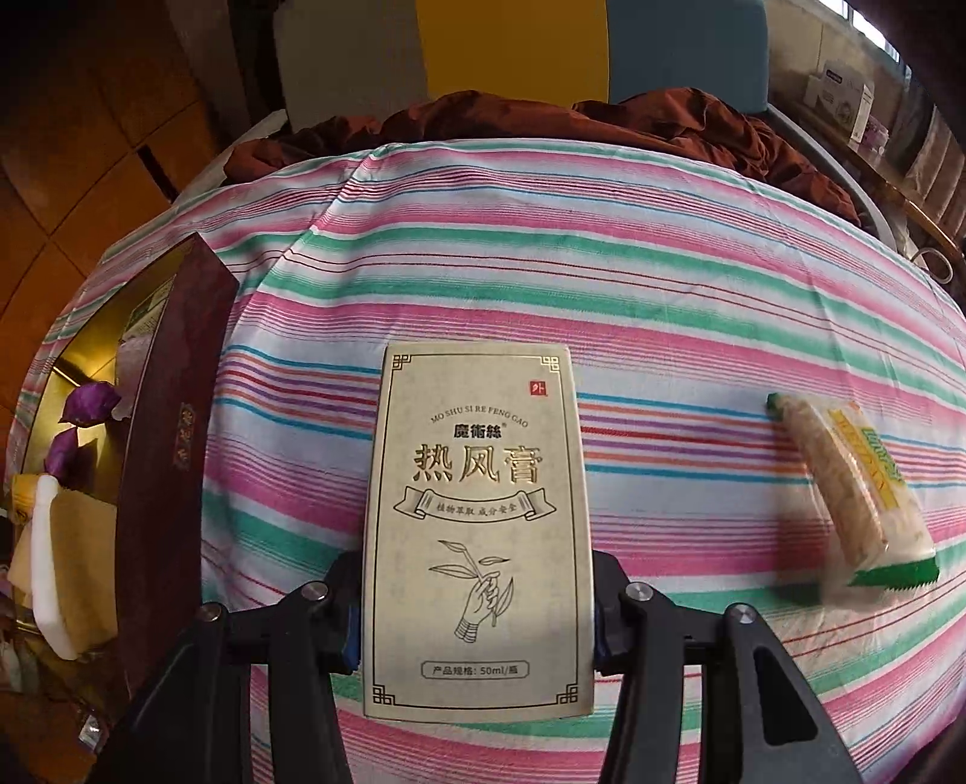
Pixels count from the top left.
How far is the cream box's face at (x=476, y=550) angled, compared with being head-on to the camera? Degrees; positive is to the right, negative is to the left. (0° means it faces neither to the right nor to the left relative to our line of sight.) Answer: 3
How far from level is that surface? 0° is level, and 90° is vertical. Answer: 8 degrees.
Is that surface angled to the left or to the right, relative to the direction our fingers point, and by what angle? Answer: 3 degrees to the right.
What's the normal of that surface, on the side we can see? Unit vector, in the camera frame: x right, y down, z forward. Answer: x=0.06, y=-0.48, z=-0.88
